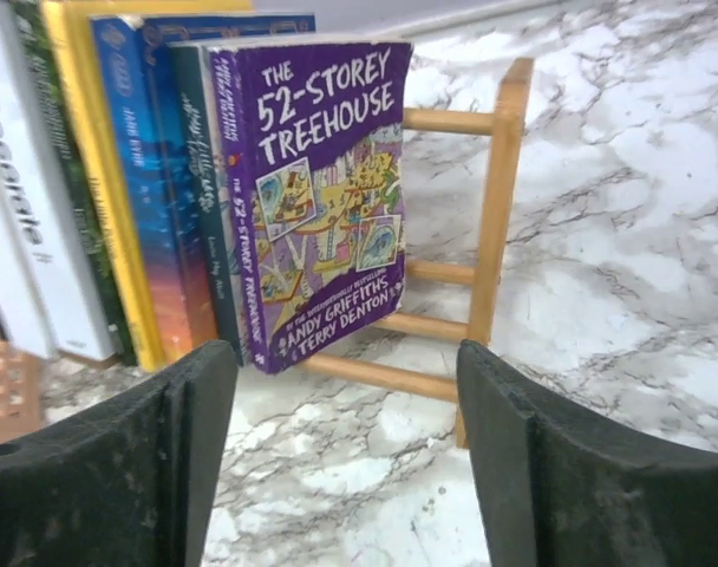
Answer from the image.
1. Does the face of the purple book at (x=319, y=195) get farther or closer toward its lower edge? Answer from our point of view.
Farther.
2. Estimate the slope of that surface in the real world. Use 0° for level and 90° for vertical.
71 degrees.
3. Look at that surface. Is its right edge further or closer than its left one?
Further.
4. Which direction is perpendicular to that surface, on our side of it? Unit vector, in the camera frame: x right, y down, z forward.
(0.73, 0.32, -0.61)
